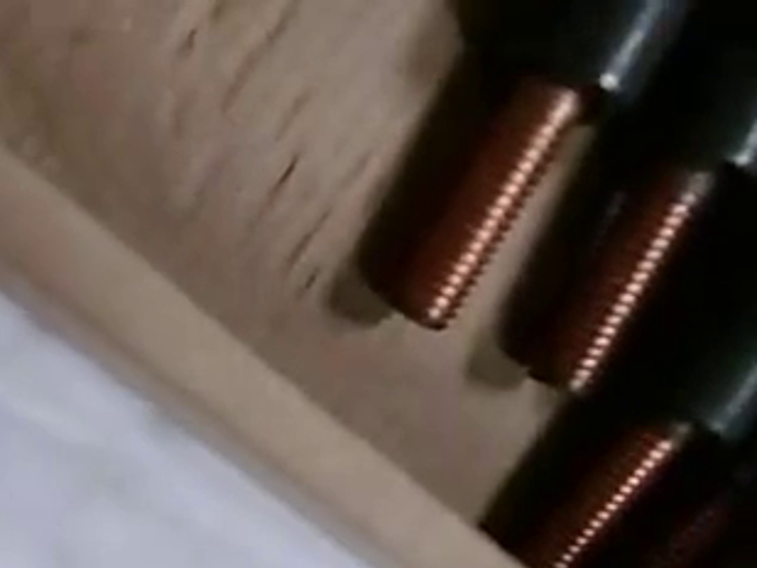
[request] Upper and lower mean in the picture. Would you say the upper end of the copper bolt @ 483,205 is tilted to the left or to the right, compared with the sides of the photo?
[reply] right
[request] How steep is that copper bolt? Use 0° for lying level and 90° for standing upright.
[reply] 5°
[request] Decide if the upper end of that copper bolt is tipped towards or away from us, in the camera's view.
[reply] away
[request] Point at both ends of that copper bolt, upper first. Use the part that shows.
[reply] 558,82 and 414,319
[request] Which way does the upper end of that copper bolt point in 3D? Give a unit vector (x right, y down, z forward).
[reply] x=0.48, y=-0.87, z=0.10
